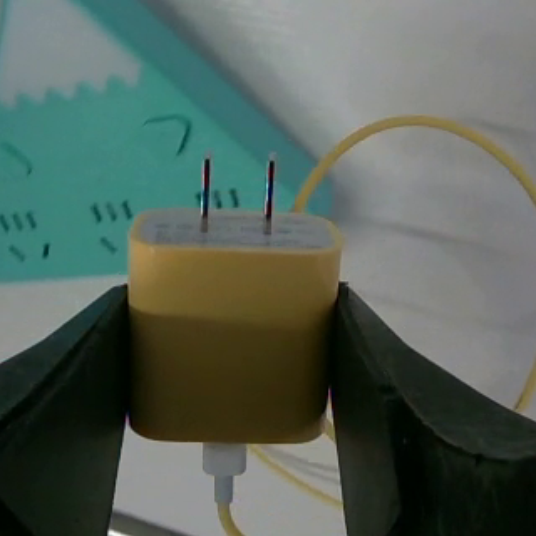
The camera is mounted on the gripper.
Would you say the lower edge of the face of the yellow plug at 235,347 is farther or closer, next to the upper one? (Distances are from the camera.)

Farther

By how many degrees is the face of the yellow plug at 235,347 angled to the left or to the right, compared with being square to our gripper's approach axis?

To the right by 2°

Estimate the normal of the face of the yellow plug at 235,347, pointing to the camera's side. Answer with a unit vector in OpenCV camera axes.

x=0.03, y=0.28, z=-0.96

